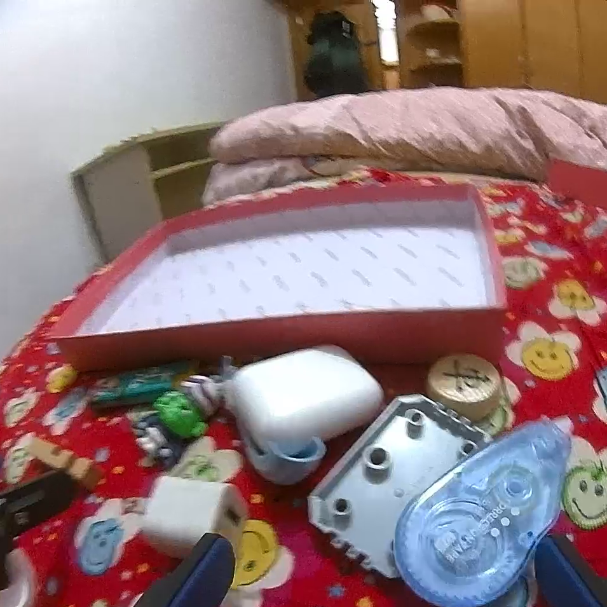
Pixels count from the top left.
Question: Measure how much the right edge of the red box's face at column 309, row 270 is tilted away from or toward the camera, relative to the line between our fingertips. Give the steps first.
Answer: Normal (right, down, forward): x=-0.23, y=-0.82, z=-0.52
Line between the fingertips: x=0.98, y=-0.03, z=-0.20
Result: Toward the camera by 5°.

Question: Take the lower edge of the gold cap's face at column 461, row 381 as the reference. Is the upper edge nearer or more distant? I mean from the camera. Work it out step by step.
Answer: Normal (right, down, forward): x=-0.26, y=-0.82, z=-0.51
Result: More distant.

